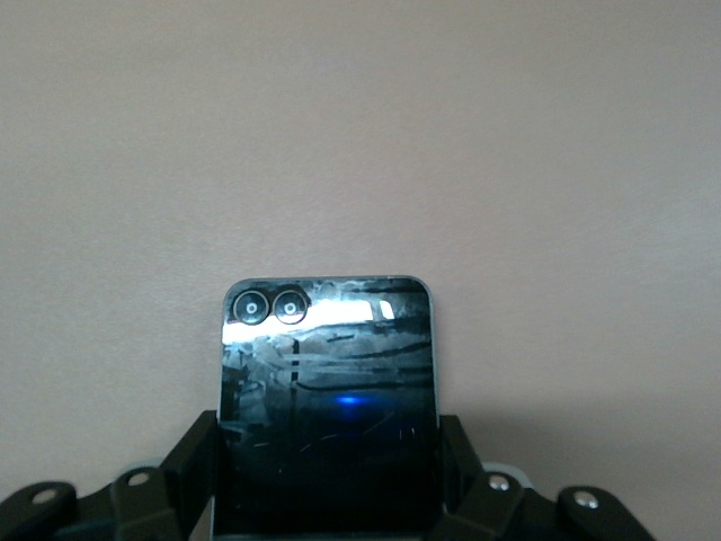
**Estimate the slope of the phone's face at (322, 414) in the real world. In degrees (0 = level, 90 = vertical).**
1 deg

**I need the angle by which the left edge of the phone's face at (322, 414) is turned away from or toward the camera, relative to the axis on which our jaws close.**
1 deg away from the camera

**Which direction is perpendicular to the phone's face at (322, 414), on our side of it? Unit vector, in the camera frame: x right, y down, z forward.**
(-0.01, -0.23, -0.97)

